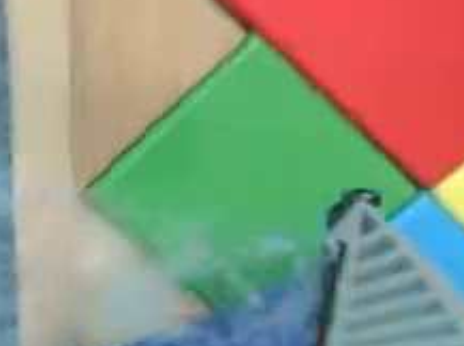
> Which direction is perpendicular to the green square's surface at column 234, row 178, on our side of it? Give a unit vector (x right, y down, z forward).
(0.19, 0.38, -0.91)
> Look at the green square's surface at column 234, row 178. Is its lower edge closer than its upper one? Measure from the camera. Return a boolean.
False
